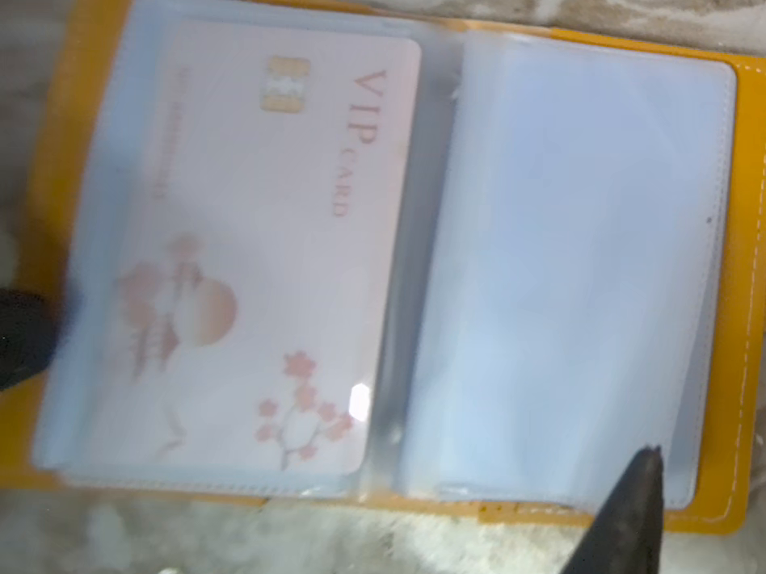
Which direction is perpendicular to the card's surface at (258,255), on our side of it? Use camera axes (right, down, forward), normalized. x=-0.47, y=0.04, z=-0.88
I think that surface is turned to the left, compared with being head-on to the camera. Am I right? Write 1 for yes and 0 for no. 1
